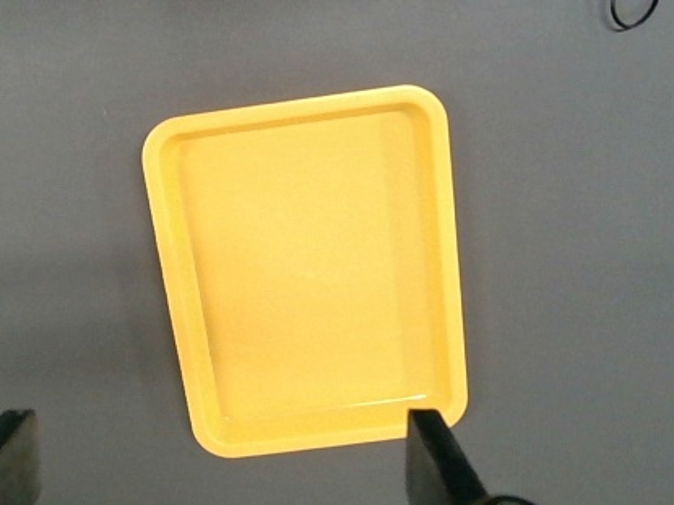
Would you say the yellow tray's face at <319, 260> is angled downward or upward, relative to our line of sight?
downward
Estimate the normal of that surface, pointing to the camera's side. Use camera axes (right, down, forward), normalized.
x=0.11, y=0.29, z=-0.95
